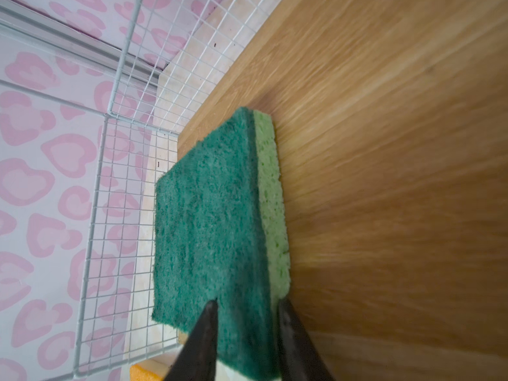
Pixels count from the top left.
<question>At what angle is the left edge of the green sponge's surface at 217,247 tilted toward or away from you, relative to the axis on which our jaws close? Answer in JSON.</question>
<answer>{"direction": "away", "degrees": 52}</answer>
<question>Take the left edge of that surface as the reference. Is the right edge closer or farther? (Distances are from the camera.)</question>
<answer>closer</answer>
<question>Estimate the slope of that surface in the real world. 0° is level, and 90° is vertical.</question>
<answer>1°</answer>
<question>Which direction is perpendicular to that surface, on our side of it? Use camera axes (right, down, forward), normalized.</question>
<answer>[-0.76, -0.11, -0.65]</answer>
